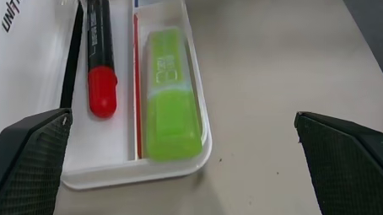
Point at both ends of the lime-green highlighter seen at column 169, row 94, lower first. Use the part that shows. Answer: column 173, row 159 and column 164, row 28
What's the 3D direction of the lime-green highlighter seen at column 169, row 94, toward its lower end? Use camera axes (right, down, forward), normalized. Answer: (0.09, 0.73, -0.68)
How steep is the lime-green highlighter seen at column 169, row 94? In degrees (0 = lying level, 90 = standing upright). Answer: 5°.
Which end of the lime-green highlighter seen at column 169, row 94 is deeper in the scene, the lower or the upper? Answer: The upper end.
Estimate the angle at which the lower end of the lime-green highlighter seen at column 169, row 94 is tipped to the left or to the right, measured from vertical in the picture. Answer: To the right by 4°.
